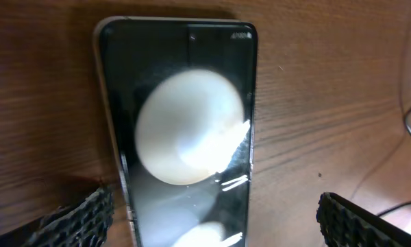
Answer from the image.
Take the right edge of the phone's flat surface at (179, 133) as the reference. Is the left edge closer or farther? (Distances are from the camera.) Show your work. Normal (right, down, forward): x=0.48, y=0.30, z=-0.82
Result: closer
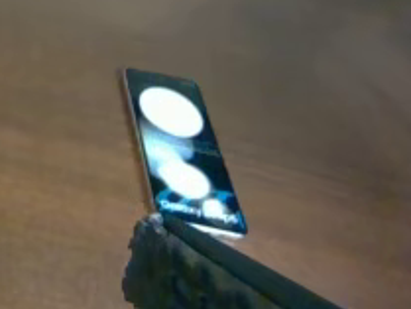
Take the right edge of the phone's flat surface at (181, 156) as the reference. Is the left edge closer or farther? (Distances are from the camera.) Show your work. Normal (right, down, forward): x=0.49, y=-0.61, z=-0.63
Result: closer
